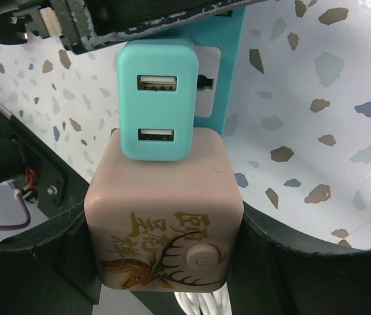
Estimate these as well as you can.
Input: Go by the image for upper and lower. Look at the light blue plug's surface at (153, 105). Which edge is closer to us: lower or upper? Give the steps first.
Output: Normal (right, down, forward): (-0.01, 0.48, -0.88)
Result: the upper edge
